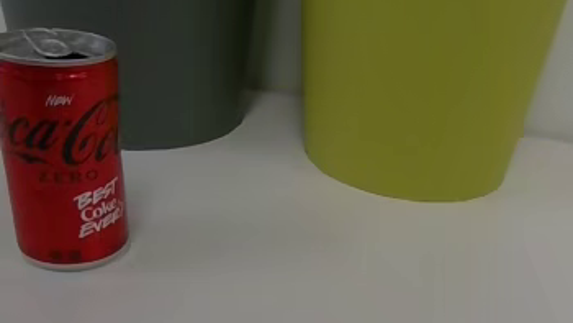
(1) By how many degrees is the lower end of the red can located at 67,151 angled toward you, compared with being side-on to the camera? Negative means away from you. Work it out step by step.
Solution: Ends: lower 68,268; upper 66,29
Axis, upper to lower (right, down, forward): x=-0.15, y=0.92, z=0.37
Result: -24
